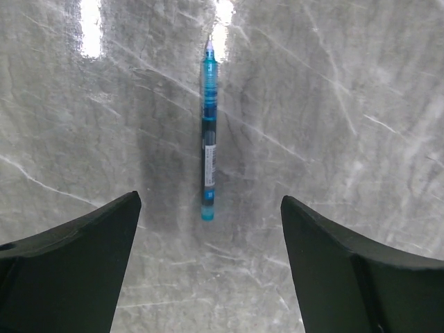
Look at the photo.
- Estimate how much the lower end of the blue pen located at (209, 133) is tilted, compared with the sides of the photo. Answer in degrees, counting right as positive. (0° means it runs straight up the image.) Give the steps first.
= Ends: lower (207, 220); upper (210, 39)
Result: -1
